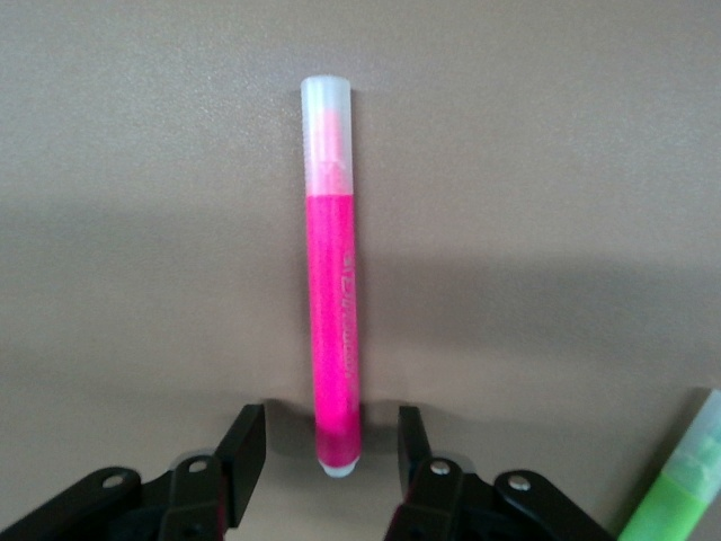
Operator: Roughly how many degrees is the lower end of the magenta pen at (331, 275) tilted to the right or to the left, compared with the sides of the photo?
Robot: To the right by 2°.
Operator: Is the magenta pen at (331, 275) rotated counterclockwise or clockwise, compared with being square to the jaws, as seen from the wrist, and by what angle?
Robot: Counterclockwise by 1°.
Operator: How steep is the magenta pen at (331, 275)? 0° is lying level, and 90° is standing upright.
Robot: 3°.
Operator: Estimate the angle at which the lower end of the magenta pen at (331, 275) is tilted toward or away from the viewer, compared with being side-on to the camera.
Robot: Away from the viewer by 9°.
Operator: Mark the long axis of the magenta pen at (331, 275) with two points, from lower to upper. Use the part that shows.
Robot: (338, 476) and (324, 76)
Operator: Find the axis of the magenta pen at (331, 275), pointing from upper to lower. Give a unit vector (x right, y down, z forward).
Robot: [0.03, 0.99, 0.12]
